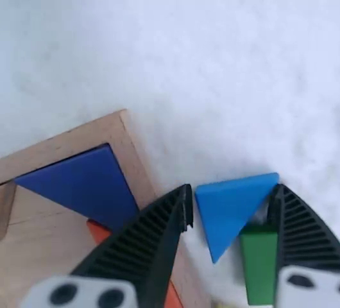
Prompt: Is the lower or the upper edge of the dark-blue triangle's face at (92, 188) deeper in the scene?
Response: Lower

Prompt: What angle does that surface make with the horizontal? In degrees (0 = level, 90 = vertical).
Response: 4 degrees

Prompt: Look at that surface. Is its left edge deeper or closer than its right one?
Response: Deeper

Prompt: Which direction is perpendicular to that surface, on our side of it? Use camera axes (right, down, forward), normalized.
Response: x=-0.21, y=0.28, z=-0.94

